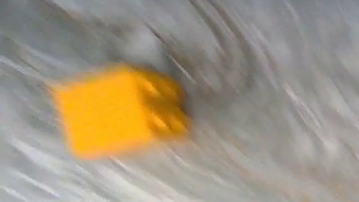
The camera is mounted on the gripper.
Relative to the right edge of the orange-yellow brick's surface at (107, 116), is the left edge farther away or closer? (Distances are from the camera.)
farther away
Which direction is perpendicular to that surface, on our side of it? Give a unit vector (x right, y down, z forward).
(-0.48, -0.10, -0.87)
